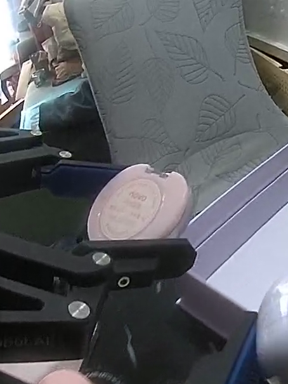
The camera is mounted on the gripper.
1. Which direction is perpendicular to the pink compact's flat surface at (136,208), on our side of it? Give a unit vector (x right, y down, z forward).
x=-0.41, y=-0.64, z=-0.65
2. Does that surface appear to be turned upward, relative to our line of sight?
yes
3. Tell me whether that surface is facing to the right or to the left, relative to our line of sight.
left
